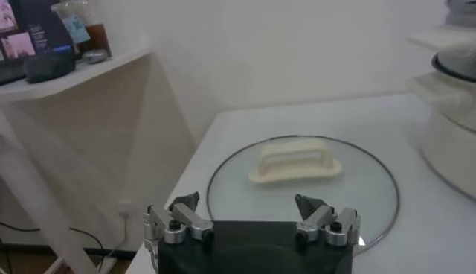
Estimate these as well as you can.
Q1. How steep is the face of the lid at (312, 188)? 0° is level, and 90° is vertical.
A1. 1°.

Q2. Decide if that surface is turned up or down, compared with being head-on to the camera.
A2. Up.

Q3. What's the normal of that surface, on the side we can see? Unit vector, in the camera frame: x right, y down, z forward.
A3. [-0.19, -0.85, -0.49]

